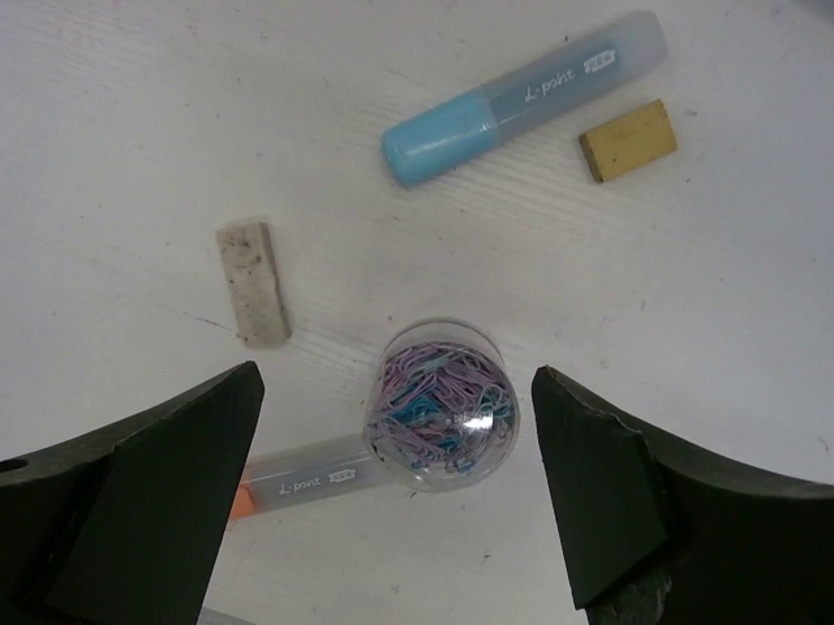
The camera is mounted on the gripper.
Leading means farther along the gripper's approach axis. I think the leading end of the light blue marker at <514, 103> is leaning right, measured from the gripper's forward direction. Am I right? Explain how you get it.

Ends: right <661, 30>; left <390, 166>
Axis, left to right (right, down, forward): [0.90, -0.43, -0.07]
Fingers: [0.01, -0.77, 0.64]
Result: Yes

